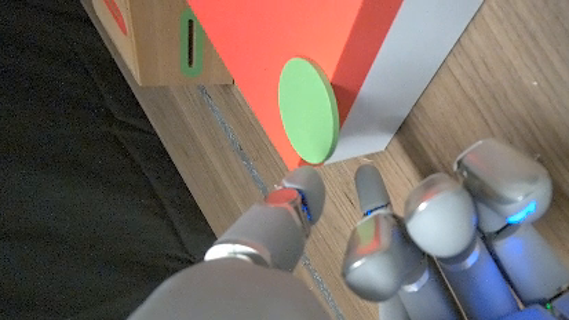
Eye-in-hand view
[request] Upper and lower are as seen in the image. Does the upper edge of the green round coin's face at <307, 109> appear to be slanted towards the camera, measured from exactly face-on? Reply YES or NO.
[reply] YES
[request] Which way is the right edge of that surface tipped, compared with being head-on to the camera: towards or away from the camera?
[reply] Towards.
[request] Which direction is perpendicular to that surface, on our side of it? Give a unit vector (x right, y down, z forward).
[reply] x=-0.84, y=0.19, z=-0.52
